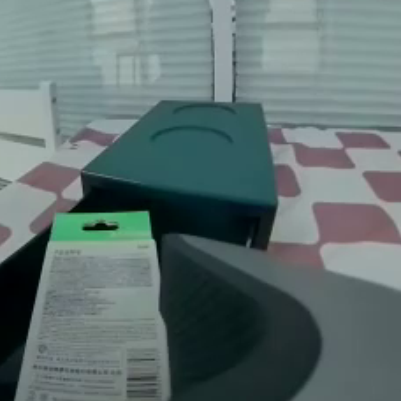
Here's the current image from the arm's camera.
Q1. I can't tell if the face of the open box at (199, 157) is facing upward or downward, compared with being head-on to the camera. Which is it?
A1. Upward.

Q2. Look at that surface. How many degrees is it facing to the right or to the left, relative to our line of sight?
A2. To the right by 4°.

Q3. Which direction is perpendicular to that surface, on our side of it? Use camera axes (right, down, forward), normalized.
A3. (0.06, -0.81, -0.58)

